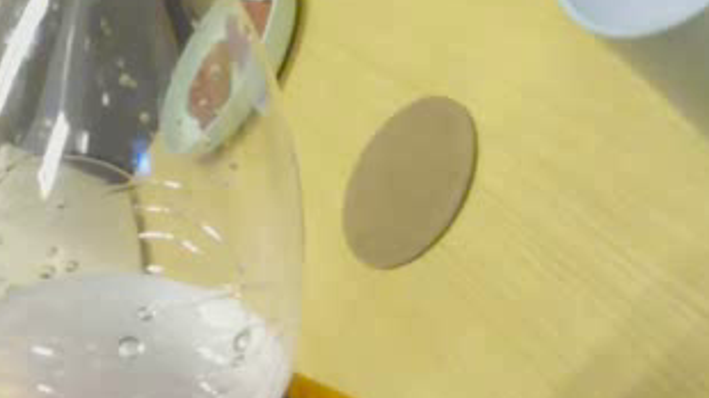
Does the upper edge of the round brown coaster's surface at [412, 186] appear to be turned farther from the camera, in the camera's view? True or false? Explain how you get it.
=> Normal (right, down, forward): x=-0.77, y=-0.34, z=-0.54
Result: true
